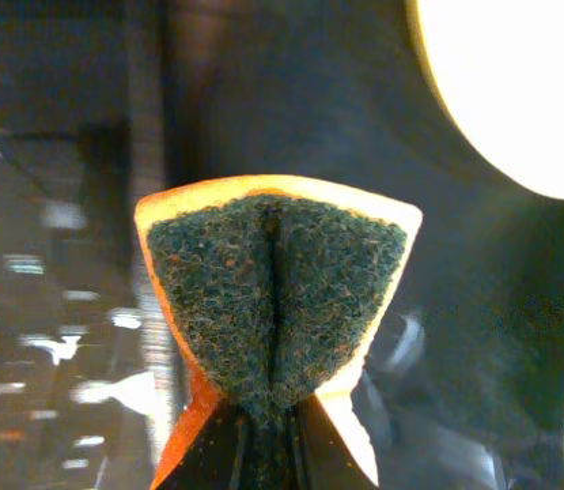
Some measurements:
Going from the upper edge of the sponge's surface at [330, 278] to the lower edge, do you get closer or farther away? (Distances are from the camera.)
farther away

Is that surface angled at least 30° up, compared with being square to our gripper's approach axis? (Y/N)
N

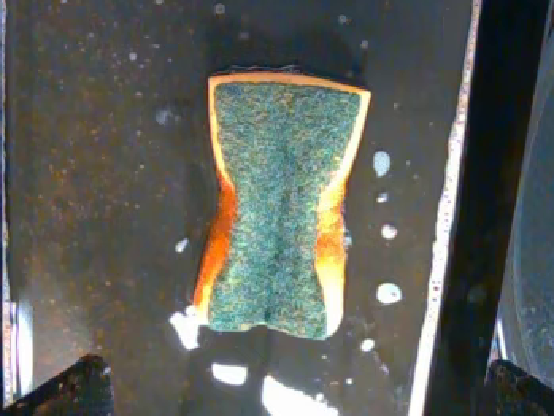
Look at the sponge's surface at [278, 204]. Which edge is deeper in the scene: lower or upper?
the lower edge

